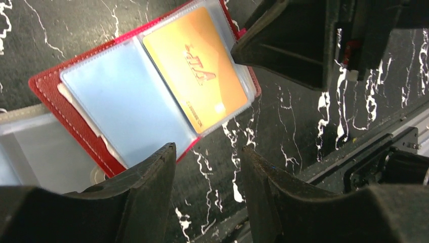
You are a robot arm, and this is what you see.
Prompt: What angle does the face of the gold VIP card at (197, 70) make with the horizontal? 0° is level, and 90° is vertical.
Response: 4°

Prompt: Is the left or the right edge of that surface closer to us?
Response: Left

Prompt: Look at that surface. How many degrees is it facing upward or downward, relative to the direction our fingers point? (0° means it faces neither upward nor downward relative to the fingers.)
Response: 38° up

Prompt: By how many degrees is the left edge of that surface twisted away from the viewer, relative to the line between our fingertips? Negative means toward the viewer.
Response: -23

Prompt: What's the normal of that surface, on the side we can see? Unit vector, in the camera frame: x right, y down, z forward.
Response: (0.41, 0.18, -0.89)

